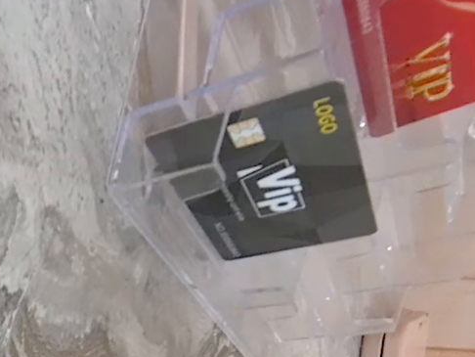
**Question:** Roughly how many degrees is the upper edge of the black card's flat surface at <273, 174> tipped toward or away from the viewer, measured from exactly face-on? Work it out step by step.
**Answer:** Normal (right, down, forward): (0.02, 0.85, -0.52)
Result: 58 degrees toward the viewer

